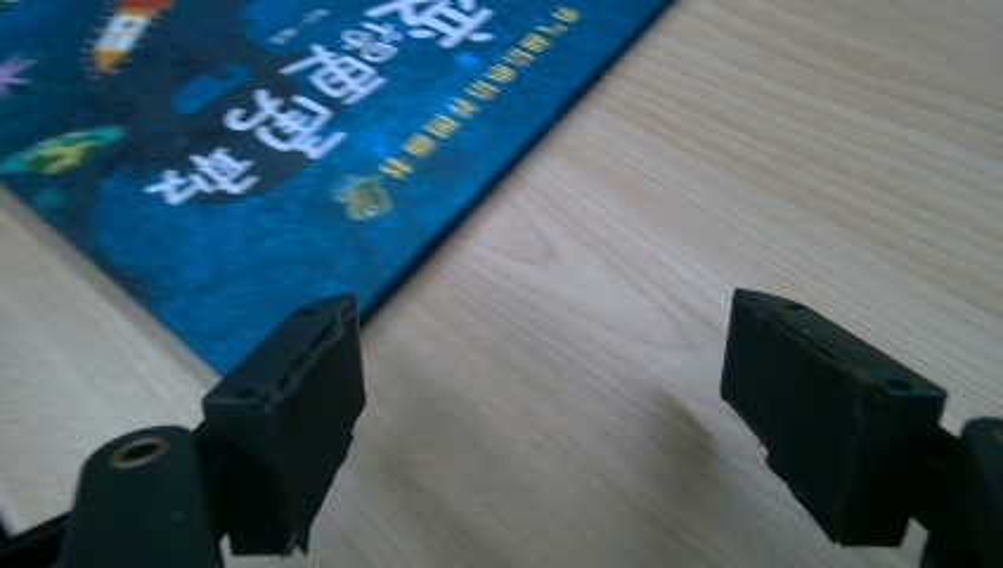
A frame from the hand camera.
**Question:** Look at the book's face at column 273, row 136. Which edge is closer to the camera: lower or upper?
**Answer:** the lower edge

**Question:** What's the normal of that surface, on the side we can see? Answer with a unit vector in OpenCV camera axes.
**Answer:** (0.00, -0.48, -0.88)

